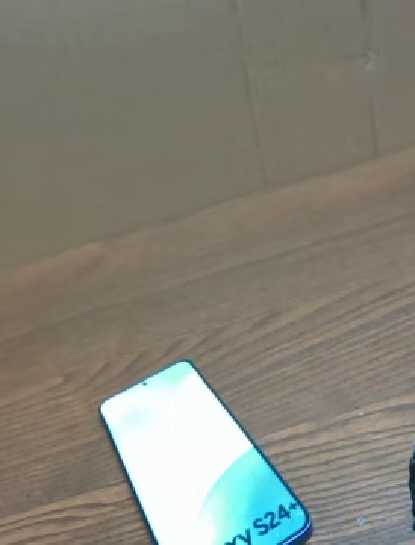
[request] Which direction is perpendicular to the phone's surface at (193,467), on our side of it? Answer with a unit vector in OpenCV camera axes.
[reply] x=-0.25, y=-0.83, z=-0.50
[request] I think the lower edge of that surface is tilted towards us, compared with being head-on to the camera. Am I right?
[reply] yes
